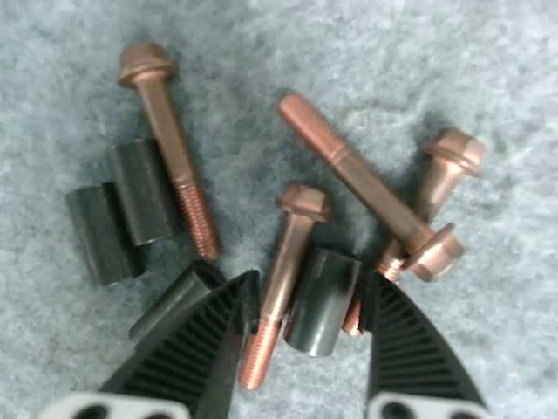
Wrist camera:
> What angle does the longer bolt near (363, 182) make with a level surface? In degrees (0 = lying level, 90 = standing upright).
6 degrees
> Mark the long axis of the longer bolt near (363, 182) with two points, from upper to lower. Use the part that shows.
(284, 97) and (446, 270)
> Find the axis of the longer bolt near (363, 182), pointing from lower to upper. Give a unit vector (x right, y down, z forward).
[-0.65, -0.74, 0.16]
